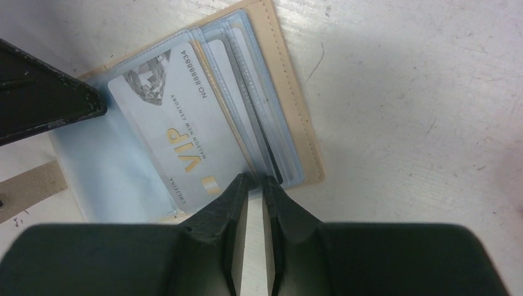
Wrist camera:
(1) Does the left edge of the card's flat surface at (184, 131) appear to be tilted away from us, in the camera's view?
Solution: Yep
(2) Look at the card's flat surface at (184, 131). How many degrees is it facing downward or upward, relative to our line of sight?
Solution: 18° down
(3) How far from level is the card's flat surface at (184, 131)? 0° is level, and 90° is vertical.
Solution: 1°
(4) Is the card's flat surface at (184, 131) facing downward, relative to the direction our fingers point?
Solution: Nope
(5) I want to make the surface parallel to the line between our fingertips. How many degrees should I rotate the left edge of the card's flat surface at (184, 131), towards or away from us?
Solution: Turn it 8° towards us
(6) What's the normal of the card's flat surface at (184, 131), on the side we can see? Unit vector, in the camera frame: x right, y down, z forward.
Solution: x=-0.13, y=0.33, z=-0.93
